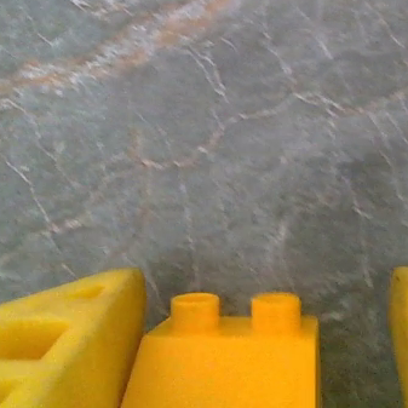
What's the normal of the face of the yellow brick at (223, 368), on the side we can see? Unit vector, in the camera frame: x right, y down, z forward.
[-0.03, -0.62, -0.78]
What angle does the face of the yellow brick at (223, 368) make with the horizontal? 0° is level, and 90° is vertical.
41°
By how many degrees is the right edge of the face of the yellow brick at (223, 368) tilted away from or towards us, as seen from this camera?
0°
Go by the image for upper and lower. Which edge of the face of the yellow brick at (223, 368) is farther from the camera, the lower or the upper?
The upper edge
